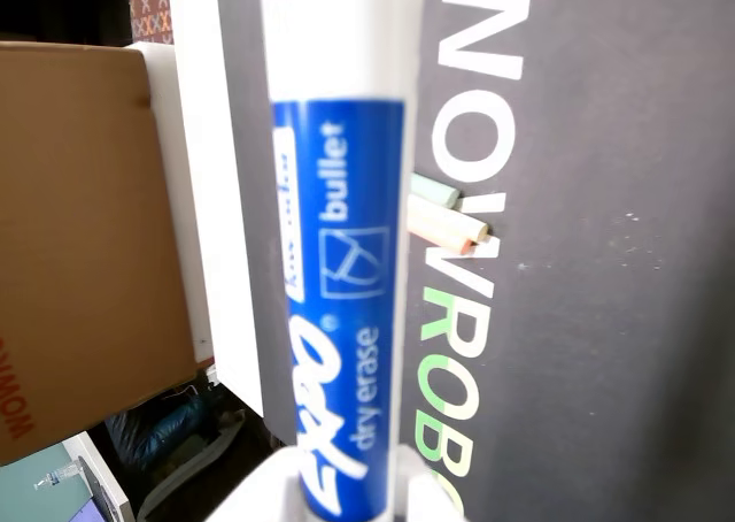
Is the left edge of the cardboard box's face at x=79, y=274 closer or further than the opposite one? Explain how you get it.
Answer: Normal (right, down, forward): (0.68, 0.25, -0.69)
Result: Closer
